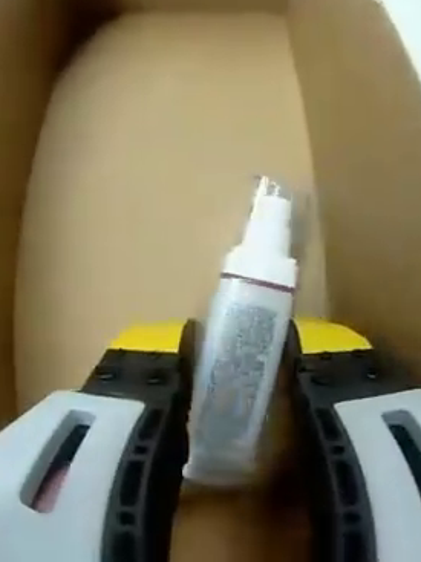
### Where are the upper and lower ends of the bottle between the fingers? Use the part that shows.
column 274, row 179 and column 209, row 487

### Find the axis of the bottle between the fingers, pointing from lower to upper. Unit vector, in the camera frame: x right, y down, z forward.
(0.23, -0.95, 0.23)

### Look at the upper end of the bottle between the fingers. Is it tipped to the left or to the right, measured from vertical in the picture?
Right.

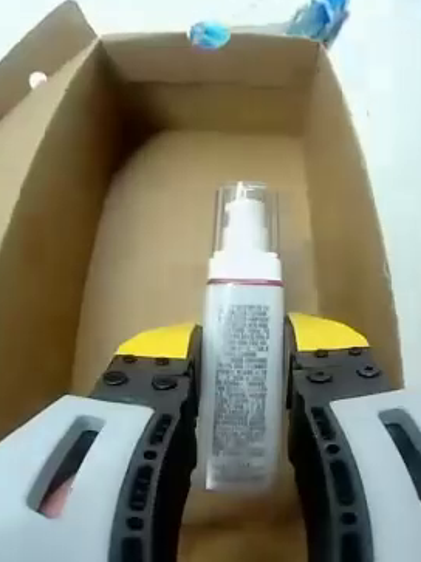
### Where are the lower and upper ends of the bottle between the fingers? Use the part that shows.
column 239, row 491 and column 246, row 182

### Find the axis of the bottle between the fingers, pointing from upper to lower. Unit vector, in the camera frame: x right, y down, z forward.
(-0.05, 0.97, -0.23)

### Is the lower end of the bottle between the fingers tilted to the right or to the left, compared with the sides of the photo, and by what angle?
Left by 1 degree.

